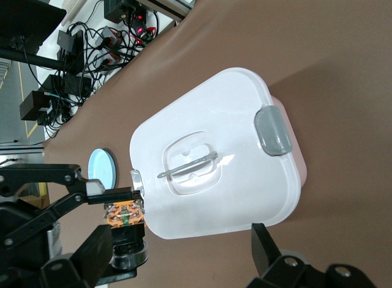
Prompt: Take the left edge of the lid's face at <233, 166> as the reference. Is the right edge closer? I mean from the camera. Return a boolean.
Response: True

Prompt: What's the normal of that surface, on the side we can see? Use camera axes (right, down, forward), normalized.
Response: (-0.65, 0.03, -0.76)

